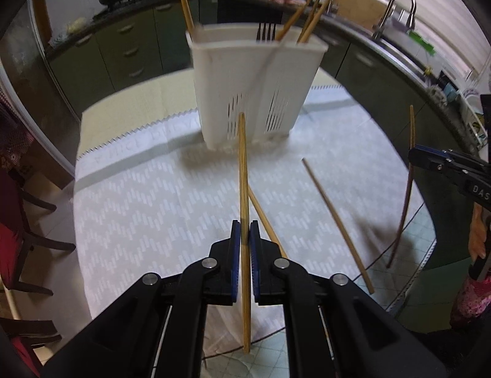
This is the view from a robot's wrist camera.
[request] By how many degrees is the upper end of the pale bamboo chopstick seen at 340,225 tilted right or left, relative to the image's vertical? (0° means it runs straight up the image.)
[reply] Left by 28 degrees.
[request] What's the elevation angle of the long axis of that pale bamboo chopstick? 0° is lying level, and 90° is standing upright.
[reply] 0 degrees.
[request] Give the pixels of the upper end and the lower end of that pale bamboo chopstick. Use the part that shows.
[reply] 301,159 and 372,293
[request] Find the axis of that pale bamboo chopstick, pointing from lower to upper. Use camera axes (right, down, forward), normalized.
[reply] [-0.41, -0.84, 0.34]
